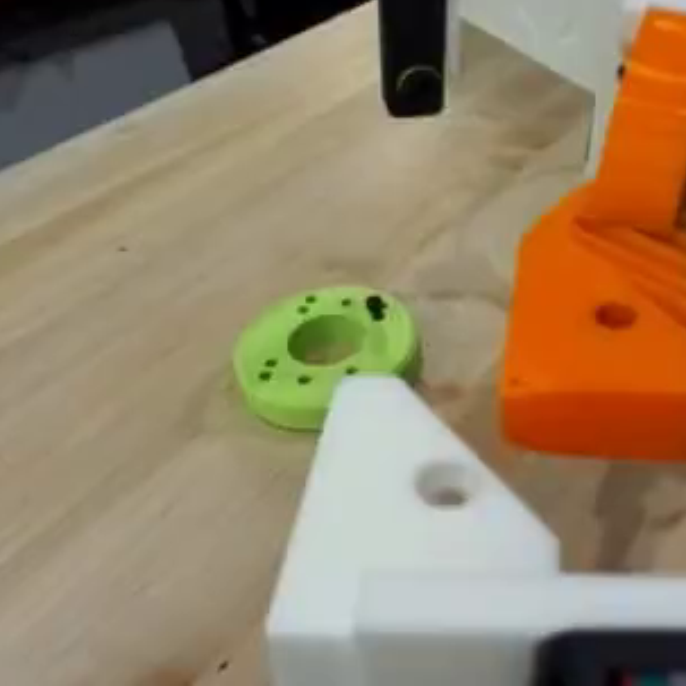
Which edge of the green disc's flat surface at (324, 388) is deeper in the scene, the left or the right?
left
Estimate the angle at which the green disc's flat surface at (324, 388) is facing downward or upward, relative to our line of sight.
45° up
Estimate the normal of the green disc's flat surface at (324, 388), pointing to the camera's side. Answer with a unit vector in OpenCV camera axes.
x=-0.18, y=-0.73, z=-0.66
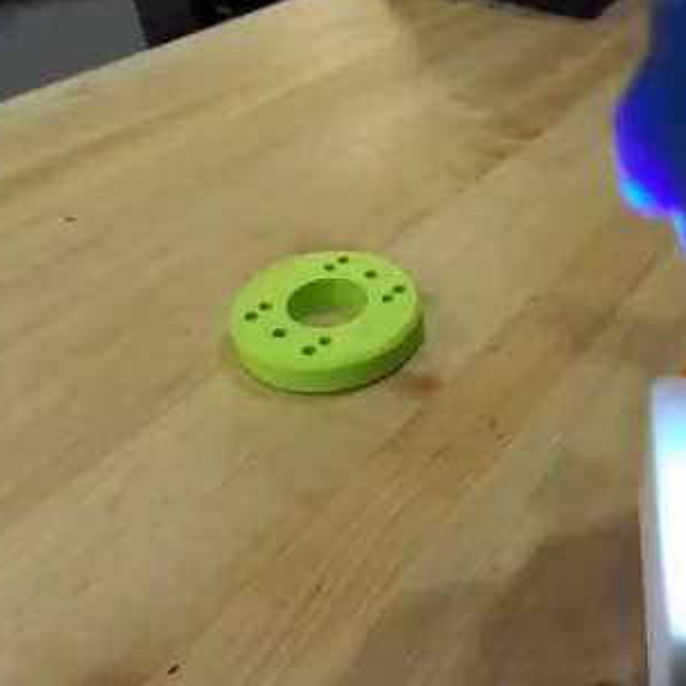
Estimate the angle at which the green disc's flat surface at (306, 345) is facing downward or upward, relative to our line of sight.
47° up
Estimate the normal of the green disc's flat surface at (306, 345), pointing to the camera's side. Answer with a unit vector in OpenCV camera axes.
x=-0.12, y=-0.73, z=-0.67
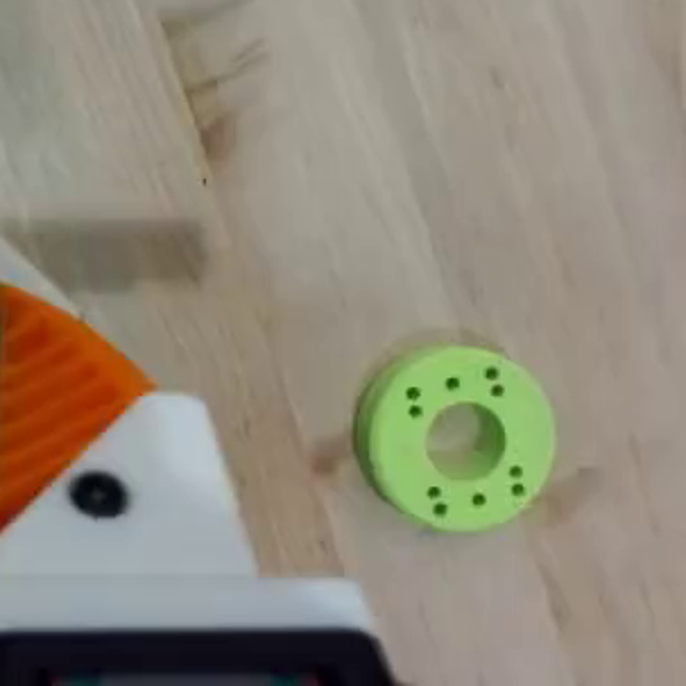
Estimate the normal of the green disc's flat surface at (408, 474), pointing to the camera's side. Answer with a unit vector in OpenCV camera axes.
x=0.42, y=0.10, z=-0.90
